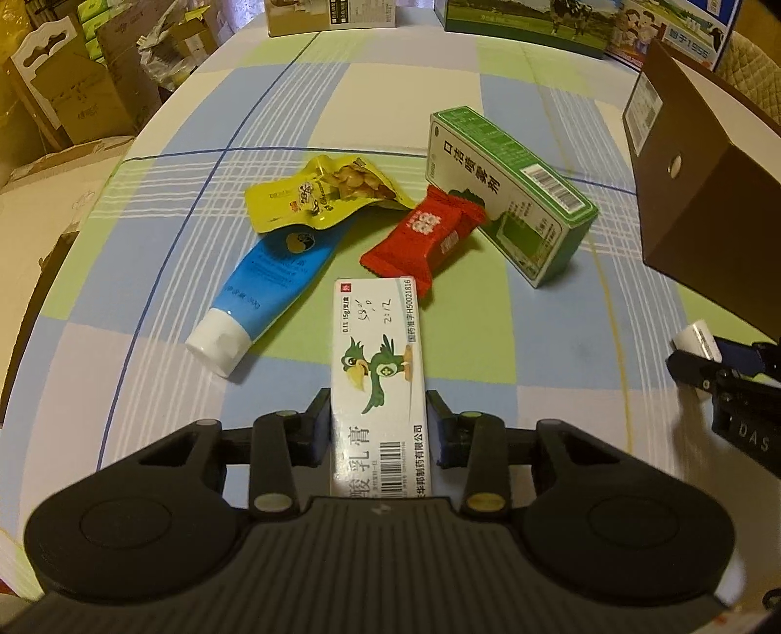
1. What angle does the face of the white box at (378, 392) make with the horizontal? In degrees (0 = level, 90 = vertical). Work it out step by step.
Normal (right, down, forward): [0.02, -0.45, -0.89]
Up: [0.03, -0.45, -0.89]
Result: 0 degrees.
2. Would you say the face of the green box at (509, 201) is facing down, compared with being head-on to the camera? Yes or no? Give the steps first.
Normal (right, down, forward): [-0.84, 0.45, -0.30]
Result: Yes.
